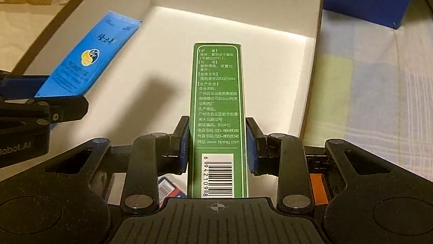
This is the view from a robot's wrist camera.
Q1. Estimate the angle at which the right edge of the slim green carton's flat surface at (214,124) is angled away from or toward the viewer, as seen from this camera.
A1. toward the viewer by 2°

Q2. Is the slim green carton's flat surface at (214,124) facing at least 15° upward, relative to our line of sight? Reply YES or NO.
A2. YES

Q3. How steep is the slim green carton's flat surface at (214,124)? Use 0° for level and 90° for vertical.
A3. 2°

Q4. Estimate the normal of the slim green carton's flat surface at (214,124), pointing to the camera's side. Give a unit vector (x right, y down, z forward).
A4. (-0.03, -0.41, -0.91)

